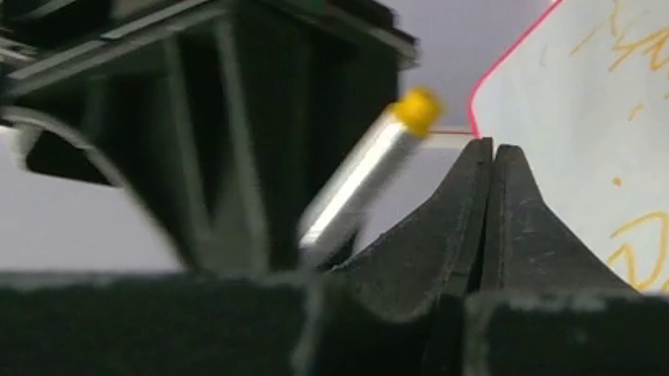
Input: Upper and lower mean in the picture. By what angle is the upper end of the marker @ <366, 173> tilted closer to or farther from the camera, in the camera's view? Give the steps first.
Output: Ends: upper <429, 91>; lower <299, 260>
Axis, lower to upper (right, down, forward): [0.51, -0.70, -0.50]
Result: 29 deg closer.
